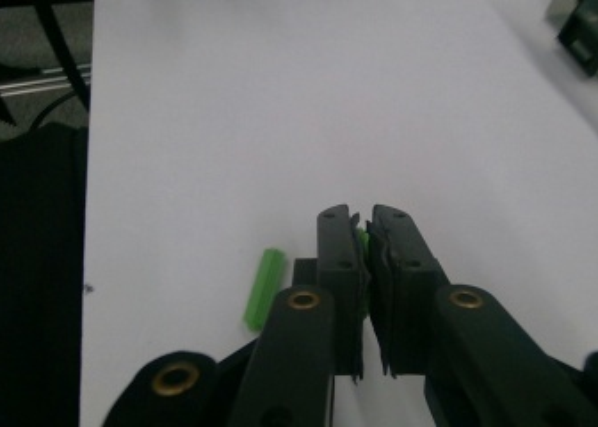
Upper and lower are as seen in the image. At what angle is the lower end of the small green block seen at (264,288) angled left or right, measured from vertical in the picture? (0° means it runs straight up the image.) 19 degrees left.
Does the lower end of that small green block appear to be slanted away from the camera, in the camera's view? No.
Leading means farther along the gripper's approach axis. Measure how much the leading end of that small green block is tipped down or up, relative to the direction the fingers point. 41 degrees up.
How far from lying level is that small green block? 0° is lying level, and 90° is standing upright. 1 degree.
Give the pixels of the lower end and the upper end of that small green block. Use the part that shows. (250,329) and (278,249)
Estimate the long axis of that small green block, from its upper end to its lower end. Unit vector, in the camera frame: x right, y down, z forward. x=-0.27, y=0.83, z=-0.49
